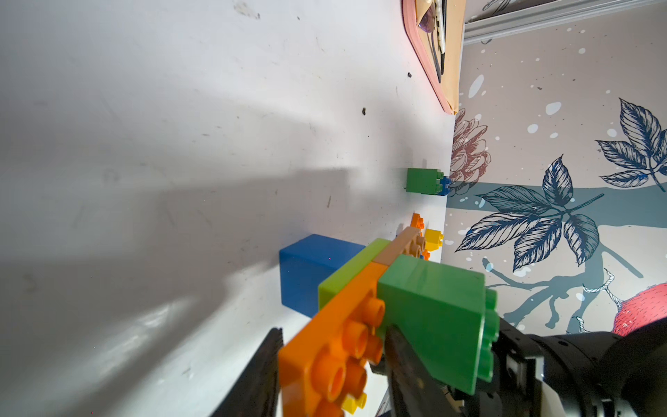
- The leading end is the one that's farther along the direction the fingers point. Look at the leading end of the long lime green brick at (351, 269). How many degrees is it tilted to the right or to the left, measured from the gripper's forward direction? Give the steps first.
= Ends: right (387, 238); left (313, 302)
Axis, left to right (right, down, forward): x=0.59, y=-0.25, z=0.77
Fingers: x=-0.01, y=-0.47, z=0.88
Result: right by 37°
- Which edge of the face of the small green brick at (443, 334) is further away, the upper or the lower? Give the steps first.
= Normal (right, down, forward): x=-0.45, y=0.18, z=-0.87
Result: lower
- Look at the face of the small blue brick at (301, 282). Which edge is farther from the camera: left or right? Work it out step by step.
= Normal (right, down, forward): x=-0.37, y=0.26, z=-0.89
Result: left
